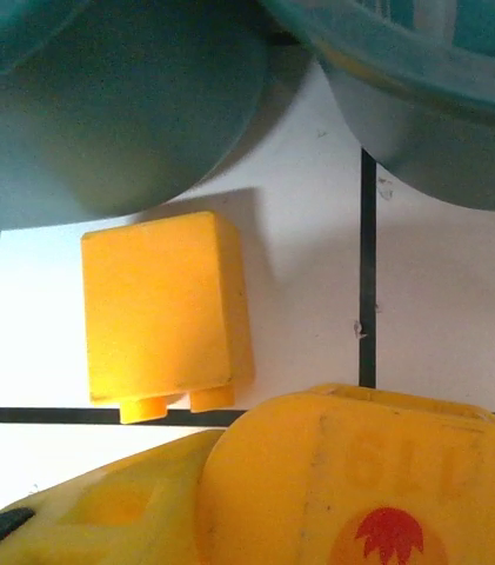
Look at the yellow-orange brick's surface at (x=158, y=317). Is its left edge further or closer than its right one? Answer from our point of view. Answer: further
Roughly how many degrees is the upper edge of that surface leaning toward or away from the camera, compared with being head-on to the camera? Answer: 7 degrees away
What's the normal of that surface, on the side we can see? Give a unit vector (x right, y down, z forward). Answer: x=-0.33, y=-0.17, z=-0.93
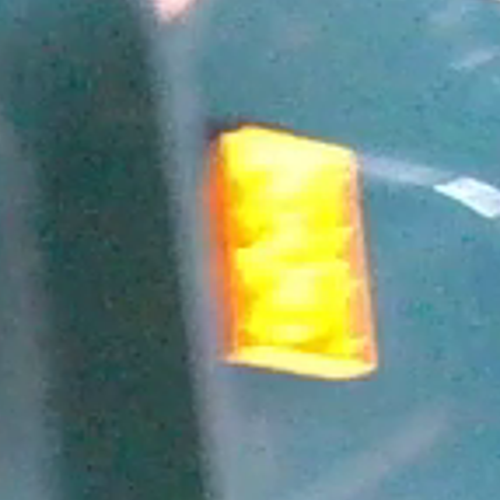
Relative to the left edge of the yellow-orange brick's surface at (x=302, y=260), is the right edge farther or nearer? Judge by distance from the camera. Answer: farther
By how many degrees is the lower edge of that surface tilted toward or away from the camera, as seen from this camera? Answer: 28 degrees toward
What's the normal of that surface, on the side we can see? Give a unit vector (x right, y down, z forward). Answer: x=0.44, y=-0.42, z=-0.80
